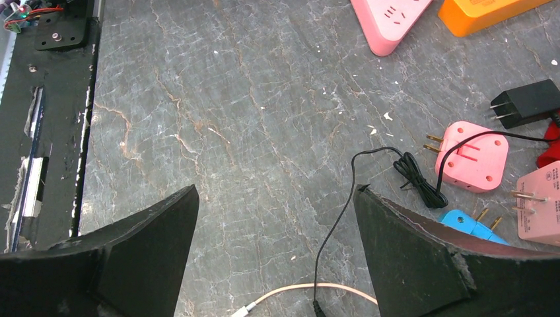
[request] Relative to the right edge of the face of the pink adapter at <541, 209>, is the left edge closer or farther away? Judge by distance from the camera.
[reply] farther away
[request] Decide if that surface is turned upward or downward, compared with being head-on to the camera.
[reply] up
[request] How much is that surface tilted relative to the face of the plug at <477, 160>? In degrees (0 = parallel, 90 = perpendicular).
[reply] 86 deg
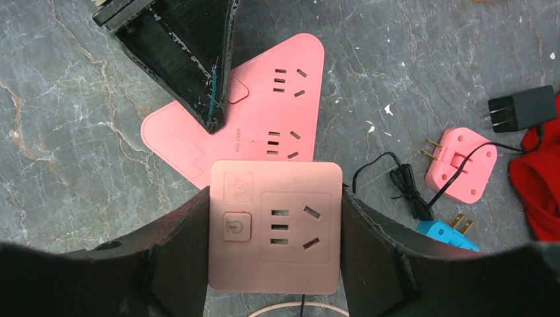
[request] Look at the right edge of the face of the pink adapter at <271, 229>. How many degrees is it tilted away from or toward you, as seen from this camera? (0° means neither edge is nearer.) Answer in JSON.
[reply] {"direction": "toward", "degrees": 2}
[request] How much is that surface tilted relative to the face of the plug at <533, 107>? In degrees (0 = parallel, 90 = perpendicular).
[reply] 13 deg
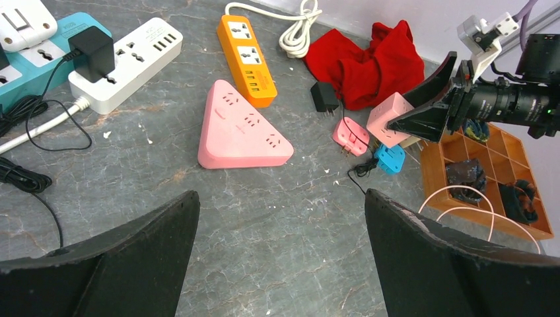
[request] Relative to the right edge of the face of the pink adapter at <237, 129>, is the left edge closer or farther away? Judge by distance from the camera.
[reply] closer
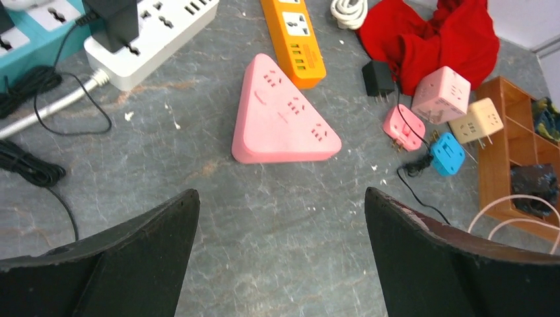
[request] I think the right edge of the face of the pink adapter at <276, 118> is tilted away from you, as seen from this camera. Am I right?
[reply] yes
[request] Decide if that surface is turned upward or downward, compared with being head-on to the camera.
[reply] up
